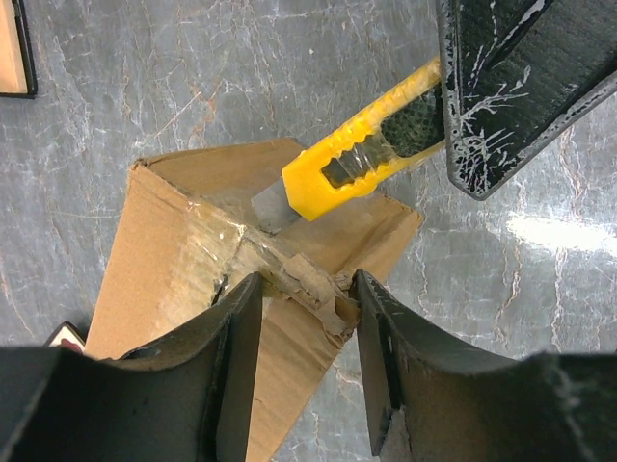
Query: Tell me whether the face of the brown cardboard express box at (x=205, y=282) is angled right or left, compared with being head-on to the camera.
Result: left
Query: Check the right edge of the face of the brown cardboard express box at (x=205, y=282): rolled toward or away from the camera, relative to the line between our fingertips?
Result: toward
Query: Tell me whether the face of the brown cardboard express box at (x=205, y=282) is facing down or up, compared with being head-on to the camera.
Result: down
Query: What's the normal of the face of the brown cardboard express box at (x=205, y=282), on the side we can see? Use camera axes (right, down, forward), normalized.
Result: x=-0.35, y=0.24, z=-0.91
